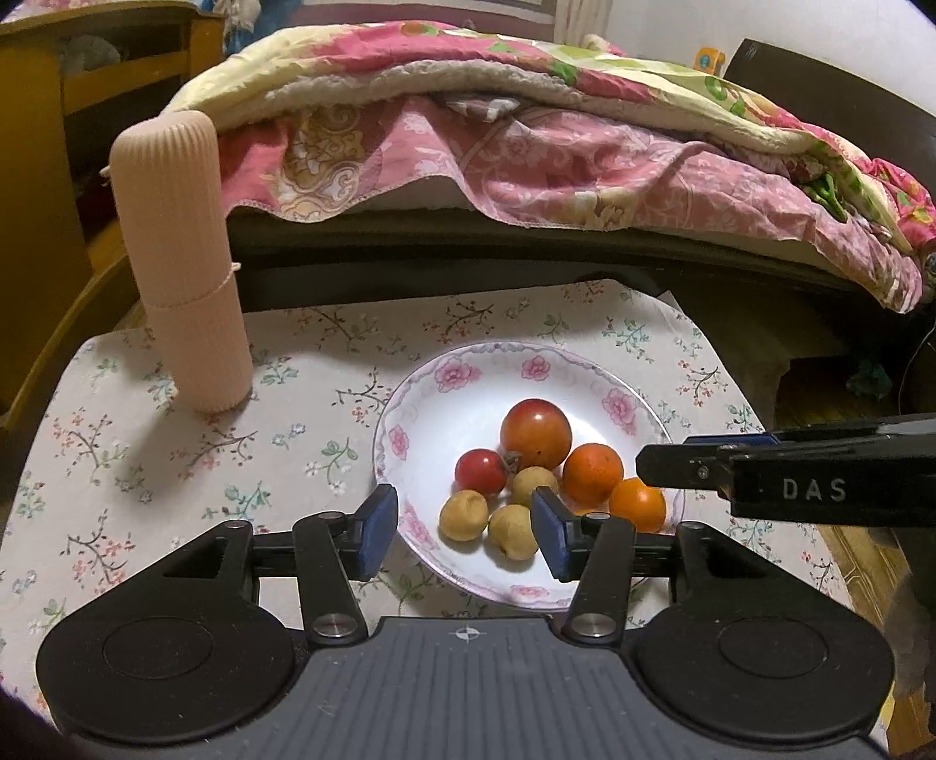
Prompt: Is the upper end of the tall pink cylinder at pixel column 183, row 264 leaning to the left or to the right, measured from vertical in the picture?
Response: to the left

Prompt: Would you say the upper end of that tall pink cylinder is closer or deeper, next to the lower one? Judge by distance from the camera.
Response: closer

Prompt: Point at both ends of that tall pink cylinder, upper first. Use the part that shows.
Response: column 163, row 115 and column 223, row 410

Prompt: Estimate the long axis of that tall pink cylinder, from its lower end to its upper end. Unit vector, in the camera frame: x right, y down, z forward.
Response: (0.17, -0.70, -0.69)

